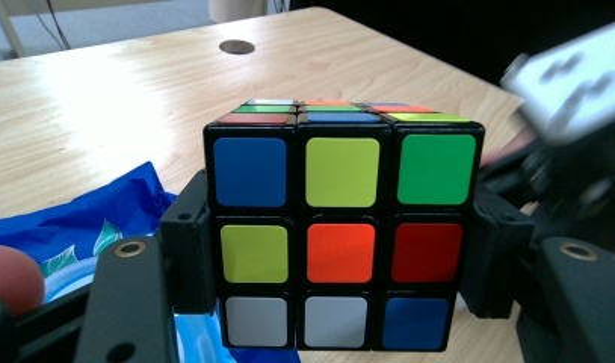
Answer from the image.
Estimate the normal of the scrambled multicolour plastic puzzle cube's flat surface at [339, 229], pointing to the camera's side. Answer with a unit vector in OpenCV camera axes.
x=0.00, y=0.25, z=-0.97
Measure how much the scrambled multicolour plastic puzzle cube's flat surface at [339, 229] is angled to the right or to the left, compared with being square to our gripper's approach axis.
2° left
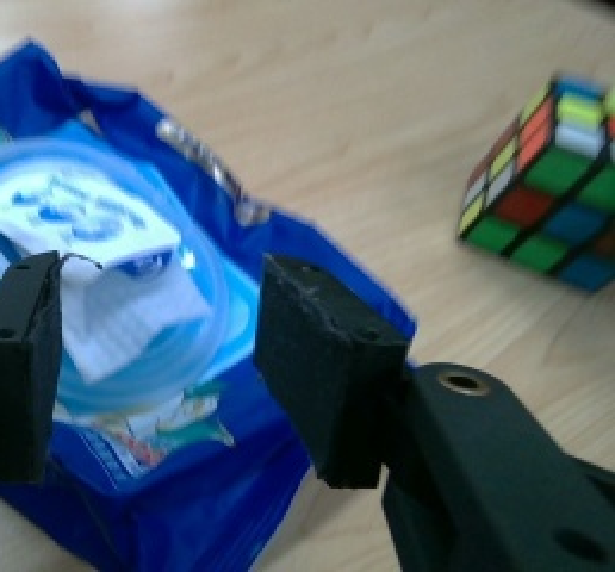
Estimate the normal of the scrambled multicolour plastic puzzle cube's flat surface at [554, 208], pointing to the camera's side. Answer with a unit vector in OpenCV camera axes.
x=-0.31, y=0.66, z=-0.68
